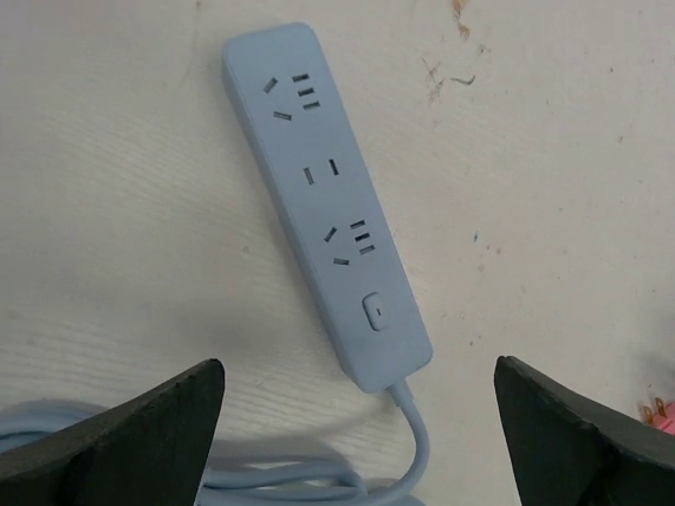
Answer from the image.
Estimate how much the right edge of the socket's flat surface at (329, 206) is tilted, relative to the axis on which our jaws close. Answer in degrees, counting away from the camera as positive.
22
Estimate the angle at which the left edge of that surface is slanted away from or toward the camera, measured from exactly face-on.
Toward the camera by 16°.
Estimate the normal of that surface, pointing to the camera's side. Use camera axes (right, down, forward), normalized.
x=0.29, y=-0.02, z=-0.96
